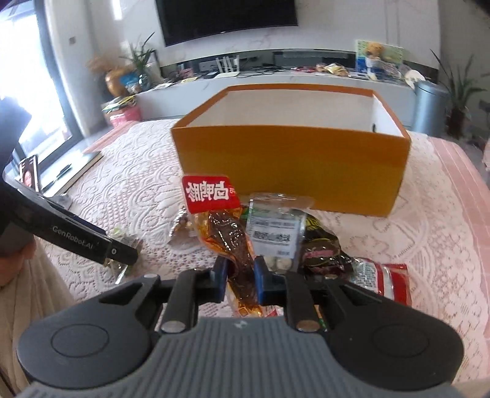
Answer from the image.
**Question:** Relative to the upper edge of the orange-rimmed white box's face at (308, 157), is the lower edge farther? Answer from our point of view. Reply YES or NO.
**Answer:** YES

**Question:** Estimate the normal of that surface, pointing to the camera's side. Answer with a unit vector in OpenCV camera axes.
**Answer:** [-0.30, 0.64, -0.71]

